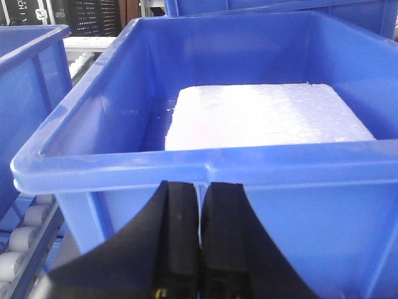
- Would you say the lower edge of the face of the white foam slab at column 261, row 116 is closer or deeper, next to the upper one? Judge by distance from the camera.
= closer
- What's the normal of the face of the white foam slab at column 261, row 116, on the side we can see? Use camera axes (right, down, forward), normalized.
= (-0.04, -0.85, -0.52)
